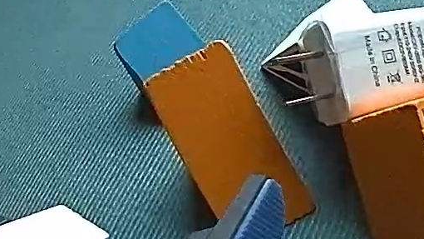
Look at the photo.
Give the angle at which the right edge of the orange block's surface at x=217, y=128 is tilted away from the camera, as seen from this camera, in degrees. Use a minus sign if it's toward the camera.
0

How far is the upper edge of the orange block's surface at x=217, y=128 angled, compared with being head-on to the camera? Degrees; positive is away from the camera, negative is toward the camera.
-4

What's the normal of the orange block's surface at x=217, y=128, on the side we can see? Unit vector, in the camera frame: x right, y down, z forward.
(-0.02, 0.05, -1.00)

